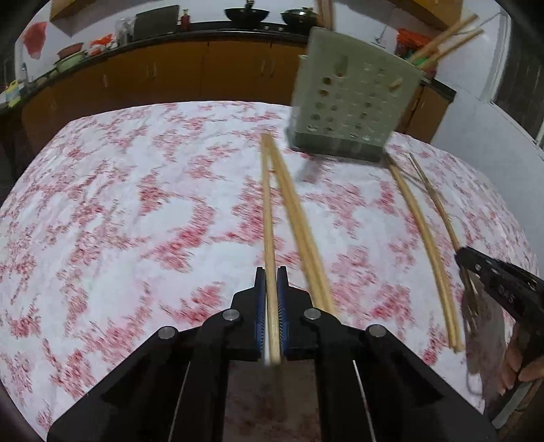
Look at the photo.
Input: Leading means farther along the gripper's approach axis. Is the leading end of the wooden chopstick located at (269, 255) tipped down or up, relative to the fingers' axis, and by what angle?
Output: 32° up
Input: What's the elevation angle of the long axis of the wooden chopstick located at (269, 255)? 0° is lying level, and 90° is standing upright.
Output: 4°
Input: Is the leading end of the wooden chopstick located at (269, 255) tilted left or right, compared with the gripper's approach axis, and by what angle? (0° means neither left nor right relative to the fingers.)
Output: 3° left
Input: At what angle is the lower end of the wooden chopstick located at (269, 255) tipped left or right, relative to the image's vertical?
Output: 3° right
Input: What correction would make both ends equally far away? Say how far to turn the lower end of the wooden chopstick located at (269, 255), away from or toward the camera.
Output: turn it 45° away from the camera
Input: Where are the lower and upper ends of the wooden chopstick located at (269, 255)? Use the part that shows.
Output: (275, 365) and (263, 144)
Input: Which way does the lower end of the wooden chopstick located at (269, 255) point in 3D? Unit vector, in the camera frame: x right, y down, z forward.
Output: x=0.05, y=0.74, z=-0.67
